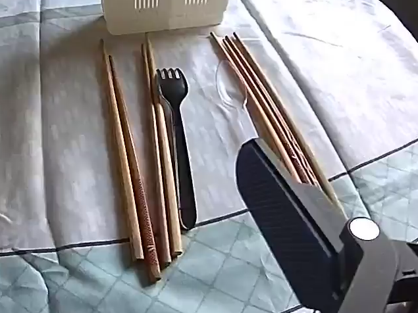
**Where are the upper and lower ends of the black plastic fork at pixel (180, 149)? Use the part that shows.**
(169, 67) and (187, 231)

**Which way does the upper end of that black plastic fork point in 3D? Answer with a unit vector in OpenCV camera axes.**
[-0.15, -0.84, 0.52]

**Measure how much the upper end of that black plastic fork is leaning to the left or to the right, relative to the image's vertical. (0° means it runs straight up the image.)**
6° left

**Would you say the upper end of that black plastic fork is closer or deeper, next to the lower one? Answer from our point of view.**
deeper

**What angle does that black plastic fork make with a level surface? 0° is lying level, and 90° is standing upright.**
4°

